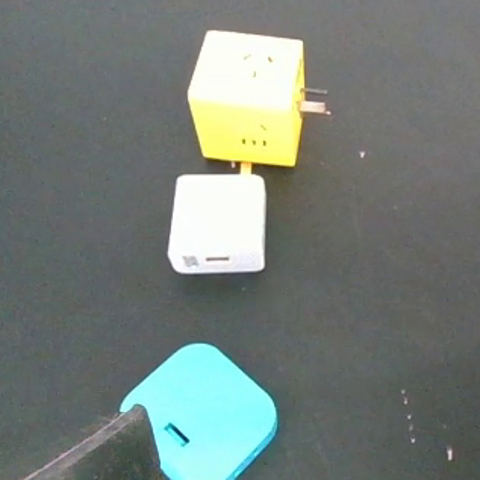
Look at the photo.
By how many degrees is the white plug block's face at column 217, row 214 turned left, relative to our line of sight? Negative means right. 6
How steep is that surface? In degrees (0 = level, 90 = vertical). 3°
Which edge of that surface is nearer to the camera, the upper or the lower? the lower edge
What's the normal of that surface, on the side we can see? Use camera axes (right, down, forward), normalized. [-0.07, -0.50, -0.86]
